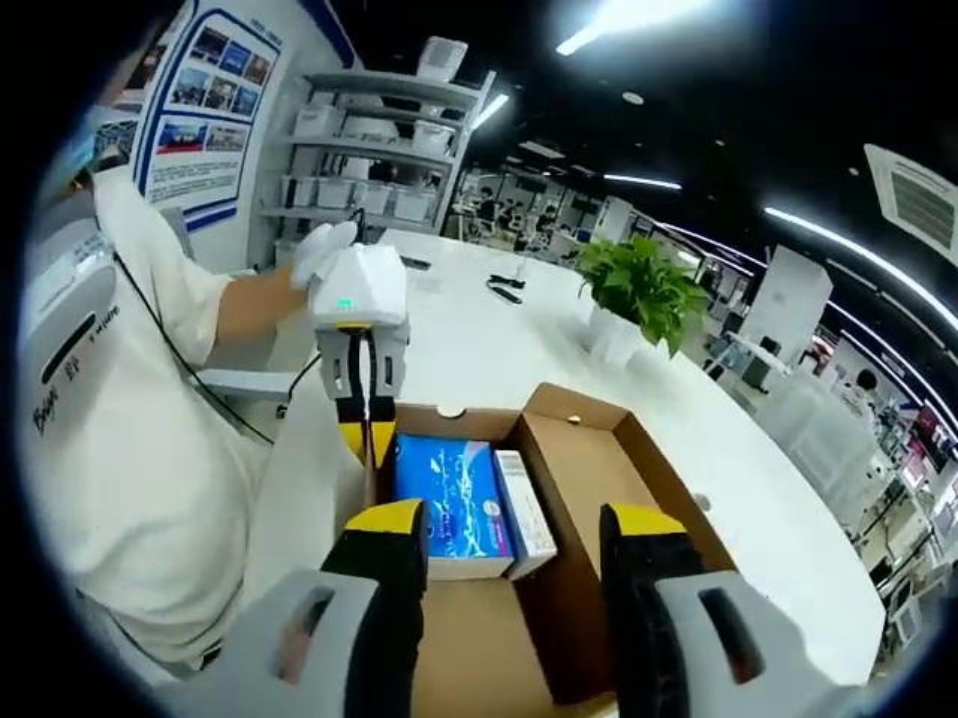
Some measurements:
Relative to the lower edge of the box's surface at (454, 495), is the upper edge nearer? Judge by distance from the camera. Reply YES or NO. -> NO
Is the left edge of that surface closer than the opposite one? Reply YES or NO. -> YES
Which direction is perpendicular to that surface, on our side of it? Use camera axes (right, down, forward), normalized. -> x=0.27, y=-0.85, z=-0.46
